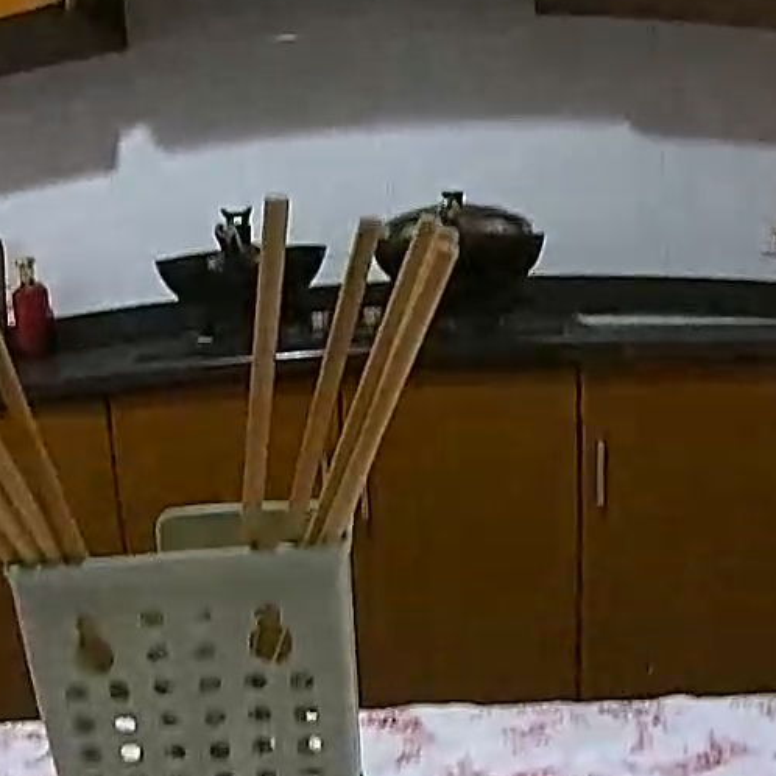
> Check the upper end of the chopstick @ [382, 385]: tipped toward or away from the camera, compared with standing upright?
toward
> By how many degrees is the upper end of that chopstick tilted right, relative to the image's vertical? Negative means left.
20
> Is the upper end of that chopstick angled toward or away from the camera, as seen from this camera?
toward
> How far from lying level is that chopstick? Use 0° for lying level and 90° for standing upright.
62°
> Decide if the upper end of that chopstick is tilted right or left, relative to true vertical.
right
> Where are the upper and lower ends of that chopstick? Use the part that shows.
[443, 224] and [323, 548]
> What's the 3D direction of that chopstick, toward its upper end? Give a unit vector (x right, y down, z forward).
x=0.31, y=-0.86, z=-0.40
